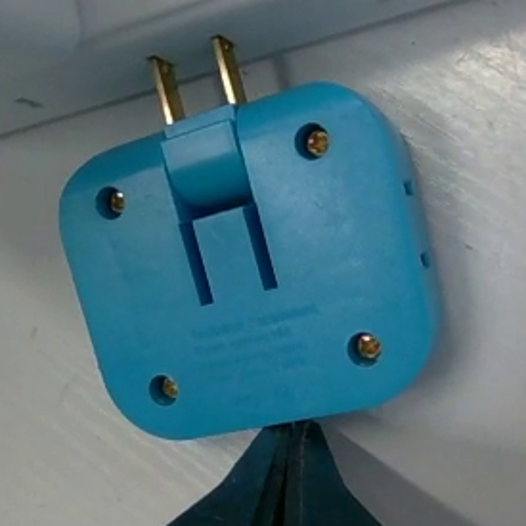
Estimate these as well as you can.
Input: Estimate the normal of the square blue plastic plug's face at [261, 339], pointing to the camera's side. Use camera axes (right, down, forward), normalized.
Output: (-0.35, 0.11, -0.93)
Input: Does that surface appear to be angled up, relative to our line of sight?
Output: nope
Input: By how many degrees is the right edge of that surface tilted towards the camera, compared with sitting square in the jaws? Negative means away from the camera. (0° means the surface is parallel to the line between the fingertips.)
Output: 16
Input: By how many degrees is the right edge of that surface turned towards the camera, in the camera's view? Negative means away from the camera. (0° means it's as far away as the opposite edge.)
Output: 21
